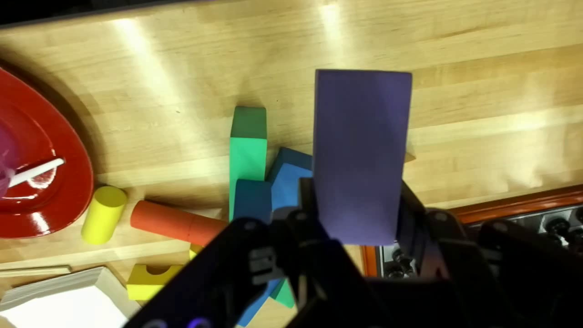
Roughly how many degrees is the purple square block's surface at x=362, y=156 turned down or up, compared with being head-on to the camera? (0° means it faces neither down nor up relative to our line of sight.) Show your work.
Normal (right, down, forward): [-0.08, 0.25, -0.96]
Result: down by 14°
